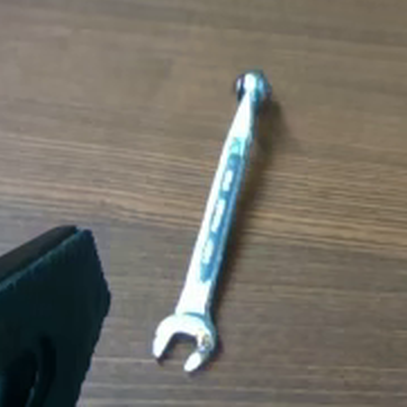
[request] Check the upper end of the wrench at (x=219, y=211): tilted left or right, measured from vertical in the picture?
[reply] right
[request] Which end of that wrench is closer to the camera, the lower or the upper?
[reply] lower
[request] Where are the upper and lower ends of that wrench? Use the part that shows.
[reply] (x=257, y=70) and (x=177, y=370)
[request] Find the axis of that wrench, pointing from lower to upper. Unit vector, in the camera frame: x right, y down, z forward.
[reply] [0.20, -0.80, 0.57]
